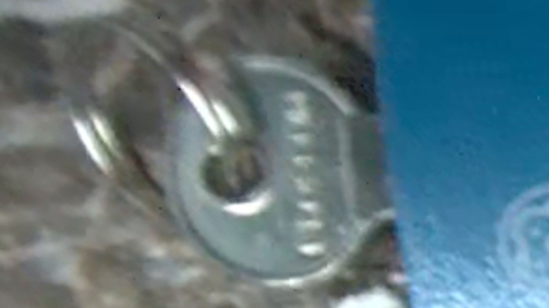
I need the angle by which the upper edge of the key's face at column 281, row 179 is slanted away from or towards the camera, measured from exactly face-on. 11 degrees away
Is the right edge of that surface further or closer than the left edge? closer
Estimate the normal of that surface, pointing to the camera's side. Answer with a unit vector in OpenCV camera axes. x=-0.50, y=-0.18, z=-0.85
